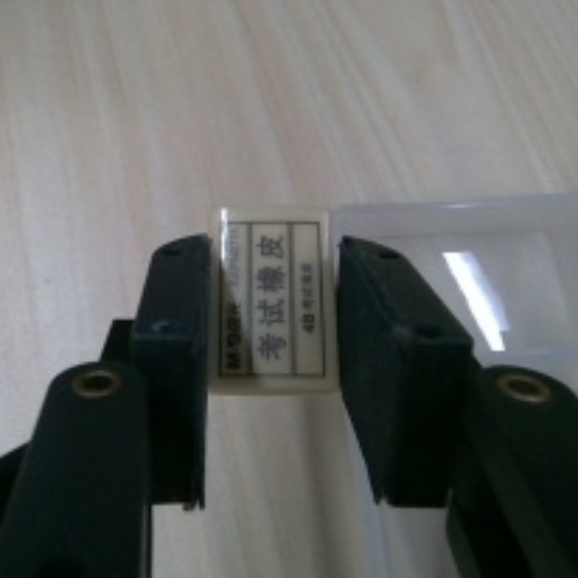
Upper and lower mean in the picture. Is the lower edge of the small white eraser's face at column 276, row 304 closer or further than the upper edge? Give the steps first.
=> Normal (right, down, forward): (0.16, -0.22, -0.96)
Result: closer
